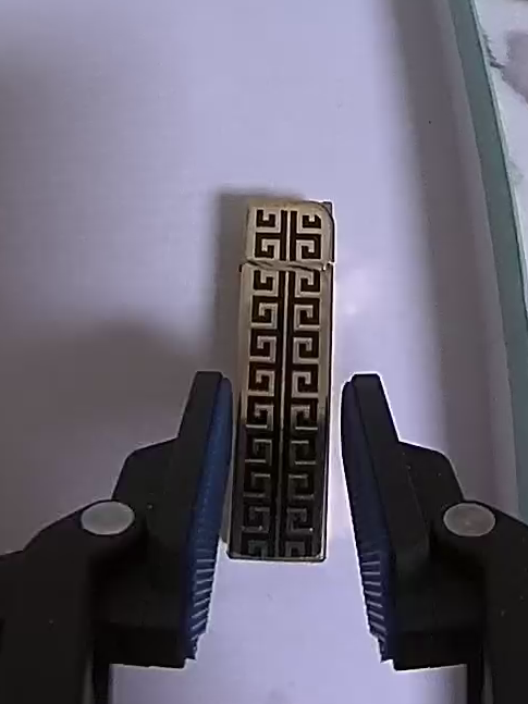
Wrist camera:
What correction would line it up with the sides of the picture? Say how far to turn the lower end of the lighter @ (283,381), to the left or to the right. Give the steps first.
Ends: lower (278,563); upper (288,199)
Result: turn it 2° right
